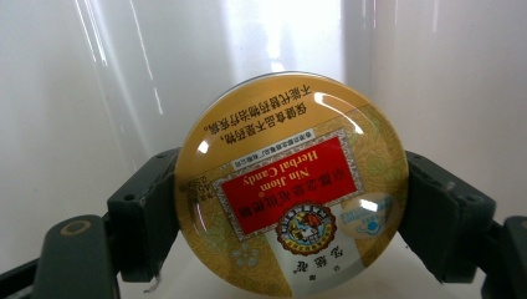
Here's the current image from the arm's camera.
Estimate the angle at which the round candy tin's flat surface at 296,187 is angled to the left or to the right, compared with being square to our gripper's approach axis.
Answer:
2° right.
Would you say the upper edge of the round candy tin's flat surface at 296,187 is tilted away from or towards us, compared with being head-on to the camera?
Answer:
Towards.
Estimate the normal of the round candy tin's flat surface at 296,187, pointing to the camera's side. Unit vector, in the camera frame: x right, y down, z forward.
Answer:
[0.04, 0.18, -0.98]
